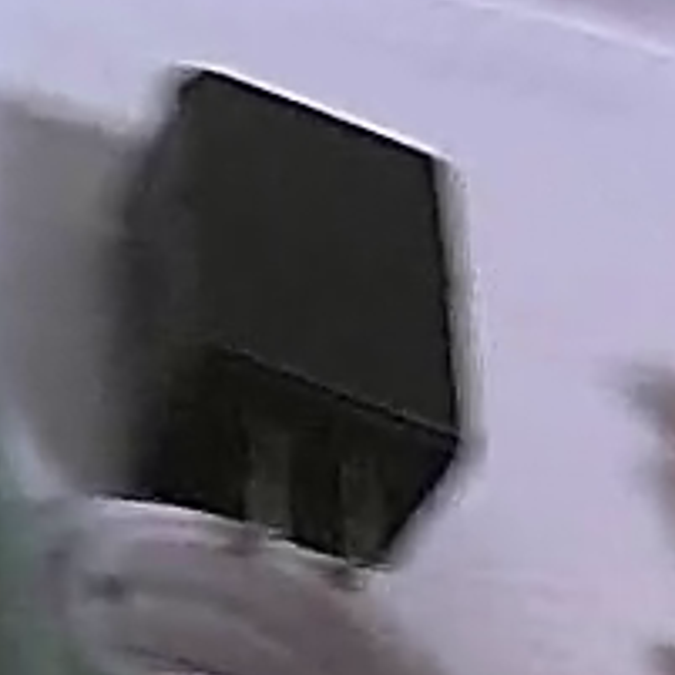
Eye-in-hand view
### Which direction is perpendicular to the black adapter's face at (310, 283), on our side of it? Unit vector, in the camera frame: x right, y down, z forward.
(0.44, -0.62, -0.65)

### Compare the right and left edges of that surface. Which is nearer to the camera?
Left

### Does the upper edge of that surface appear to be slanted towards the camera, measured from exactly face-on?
No

